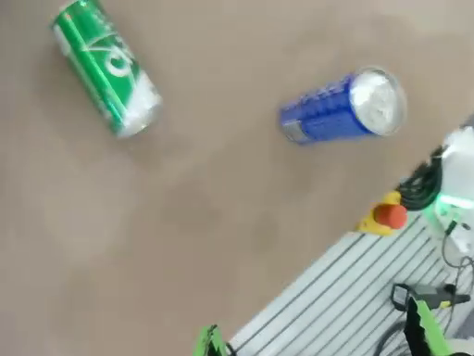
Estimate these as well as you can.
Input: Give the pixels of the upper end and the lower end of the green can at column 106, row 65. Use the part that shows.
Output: column 69, row 3 and column 146, row 127
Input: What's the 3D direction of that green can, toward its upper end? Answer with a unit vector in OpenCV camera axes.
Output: (-0.56, -0.82, -0.15)
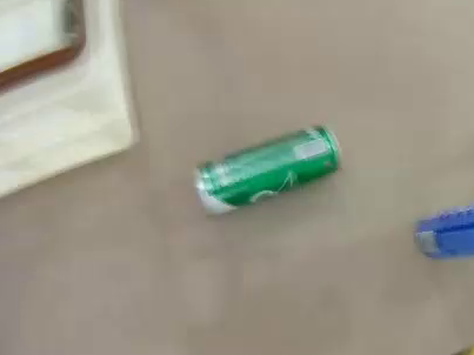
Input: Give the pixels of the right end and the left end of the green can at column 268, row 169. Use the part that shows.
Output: column 337, row 144 and column 200, row 197
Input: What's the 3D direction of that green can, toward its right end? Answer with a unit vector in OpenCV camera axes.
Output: (0.93, -0.36, 0.10)
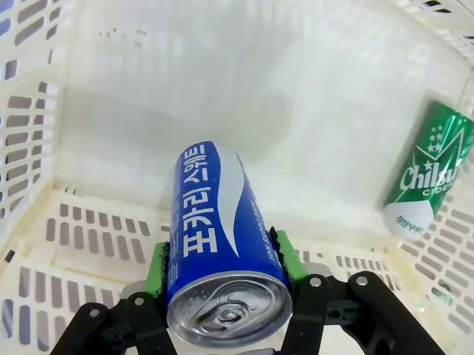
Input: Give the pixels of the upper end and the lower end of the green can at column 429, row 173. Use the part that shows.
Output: column 454, row 109 and column 397, row 234
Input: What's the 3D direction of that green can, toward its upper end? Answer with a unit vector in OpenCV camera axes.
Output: (0.30, -0.88, -0.38)
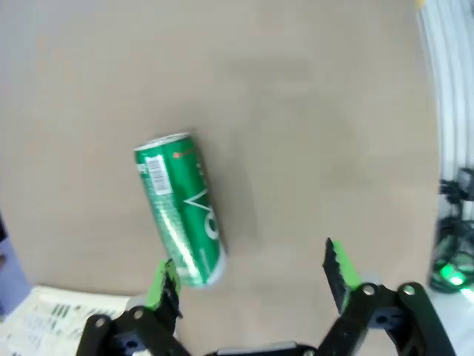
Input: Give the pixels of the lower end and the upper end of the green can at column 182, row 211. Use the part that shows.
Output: column 209, row 285 and column 160, row 137
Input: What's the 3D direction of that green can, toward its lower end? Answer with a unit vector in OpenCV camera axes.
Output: (0.24, 0.94, 0.26)
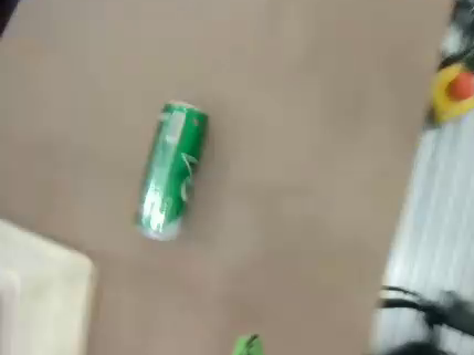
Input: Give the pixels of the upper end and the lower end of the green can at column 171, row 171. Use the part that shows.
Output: column 189, row 104 and column 156, row 239
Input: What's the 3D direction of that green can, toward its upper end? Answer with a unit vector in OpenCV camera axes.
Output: (0.23, -0.97, 0.10)
